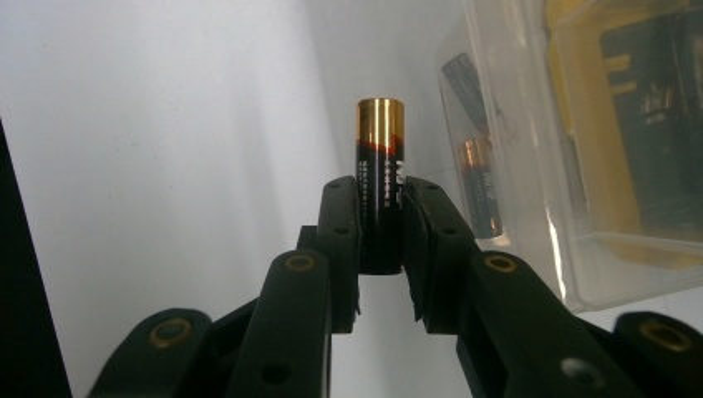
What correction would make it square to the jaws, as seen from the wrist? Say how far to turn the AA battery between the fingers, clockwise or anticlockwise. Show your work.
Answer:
Ends: upper x=382, y=98; lower x=383, y=274
Axis, lower to upper (right, down, forward): x=-0.02, y=-0.99, z=-0.17
Fingers: x=-0.01, y=-0.31, z=0.95
Result: Turn it clockwise by 1 degree
